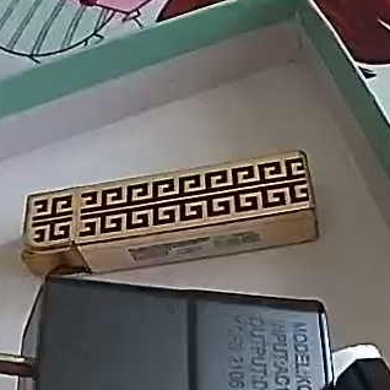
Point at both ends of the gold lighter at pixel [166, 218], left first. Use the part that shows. [20, 243] and [313, 192]
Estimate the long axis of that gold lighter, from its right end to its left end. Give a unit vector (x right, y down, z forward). (-0.98, 0.17, 0.13)
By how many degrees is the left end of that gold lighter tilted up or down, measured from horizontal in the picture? Down by 10°.
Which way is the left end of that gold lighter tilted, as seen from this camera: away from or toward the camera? Away.
